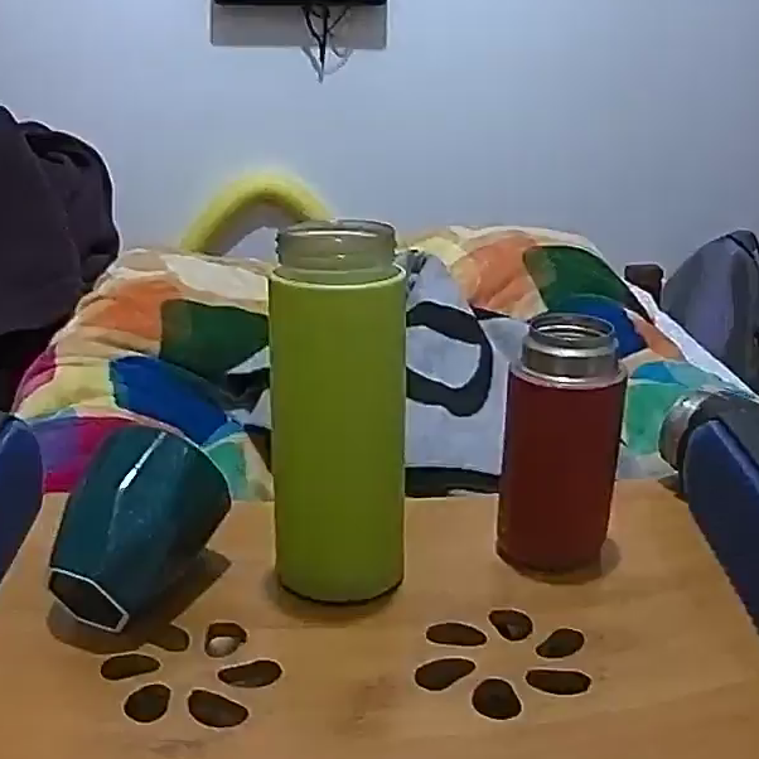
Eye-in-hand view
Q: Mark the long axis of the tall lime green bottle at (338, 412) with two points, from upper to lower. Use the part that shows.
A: (338, 221) and (339, 602)
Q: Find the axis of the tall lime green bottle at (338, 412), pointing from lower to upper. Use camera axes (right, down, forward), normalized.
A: (0.01, -0.94, -0.33)
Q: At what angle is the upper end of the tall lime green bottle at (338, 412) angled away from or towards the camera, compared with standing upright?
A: 1° away from the camera
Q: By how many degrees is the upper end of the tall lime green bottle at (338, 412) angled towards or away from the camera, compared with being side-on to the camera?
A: 23° towards the camera
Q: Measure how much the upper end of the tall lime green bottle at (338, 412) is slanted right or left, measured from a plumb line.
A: 0°
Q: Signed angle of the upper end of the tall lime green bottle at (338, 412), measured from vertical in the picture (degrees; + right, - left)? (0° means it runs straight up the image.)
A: 0
